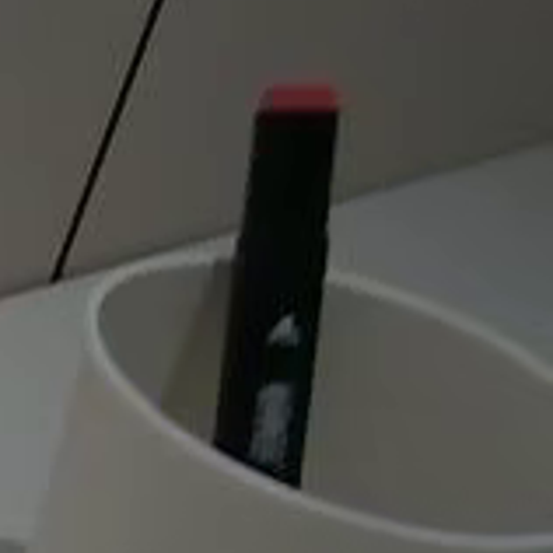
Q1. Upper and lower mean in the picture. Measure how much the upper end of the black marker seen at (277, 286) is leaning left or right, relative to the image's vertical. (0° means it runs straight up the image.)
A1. right by 7°

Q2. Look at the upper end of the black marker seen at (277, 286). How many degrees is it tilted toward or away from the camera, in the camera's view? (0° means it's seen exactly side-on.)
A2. away by 1°

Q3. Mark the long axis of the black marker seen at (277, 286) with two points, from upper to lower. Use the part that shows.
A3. (300, 85) and (255, 481)

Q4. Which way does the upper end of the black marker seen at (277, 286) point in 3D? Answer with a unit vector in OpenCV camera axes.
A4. (0.08, -1.00, 0.02)

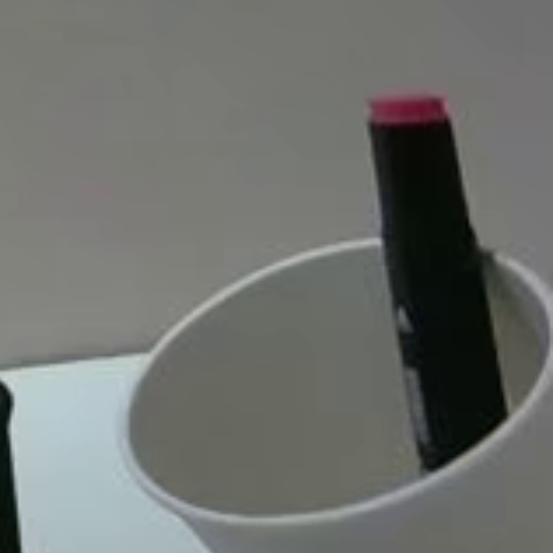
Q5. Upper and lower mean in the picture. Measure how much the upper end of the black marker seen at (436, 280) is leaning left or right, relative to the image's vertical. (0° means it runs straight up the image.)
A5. left by 10°

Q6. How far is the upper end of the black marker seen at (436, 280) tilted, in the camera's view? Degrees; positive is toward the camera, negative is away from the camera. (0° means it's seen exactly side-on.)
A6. 11

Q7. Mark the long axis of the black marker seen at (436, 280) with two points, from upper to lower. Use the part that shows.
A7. (407, 98) and (470, 474)

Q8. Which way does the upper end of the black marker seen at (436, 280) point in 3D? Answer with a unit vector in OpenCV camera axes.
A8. (-0.07, -0.98, -0.18)

